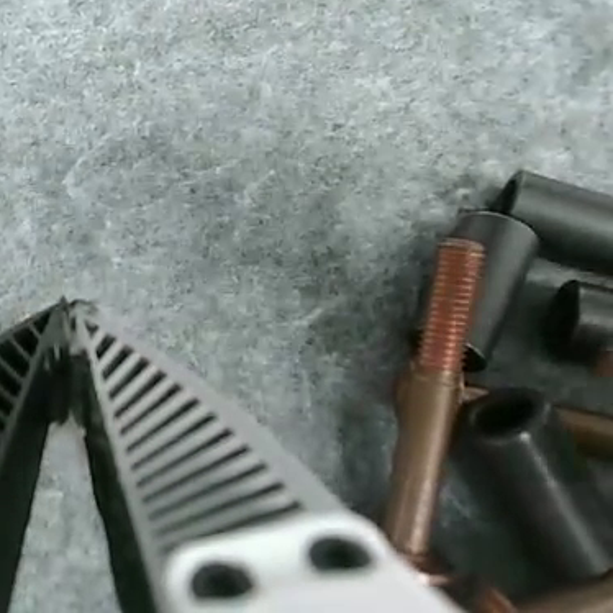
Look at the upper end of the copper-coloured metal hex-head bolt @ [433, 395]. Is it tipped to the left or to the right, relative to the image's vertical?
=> right
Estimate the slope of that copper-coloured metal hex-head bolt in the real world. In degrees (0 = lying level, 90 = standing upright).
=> 13 degrees
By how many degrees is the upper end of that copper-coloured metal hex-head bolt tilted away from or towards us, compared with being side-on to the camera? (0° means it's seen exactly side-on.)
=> 3 degrees away
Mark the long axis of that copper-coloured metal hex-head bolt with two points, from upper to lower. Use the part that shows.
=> [467, 240] and [397, 556]
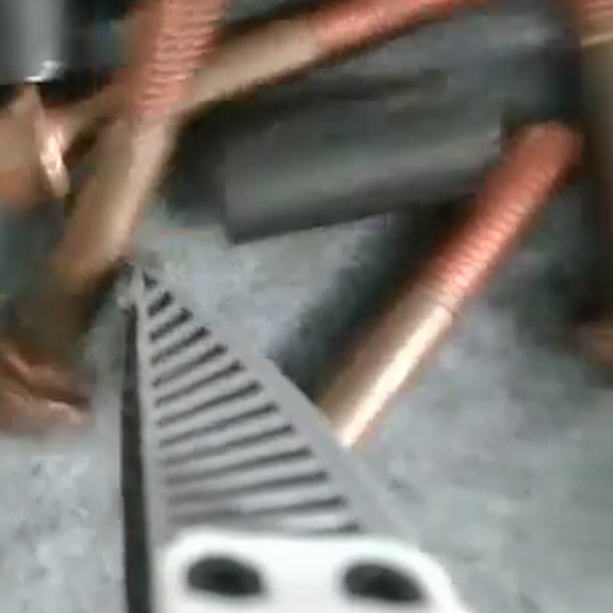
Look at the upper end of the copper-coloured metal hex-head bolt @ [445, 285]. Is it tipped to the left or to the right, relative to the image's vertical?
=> right
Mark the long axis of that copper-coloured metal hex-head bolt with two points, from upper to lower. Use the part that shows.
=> [568, 127] and [330, 433]
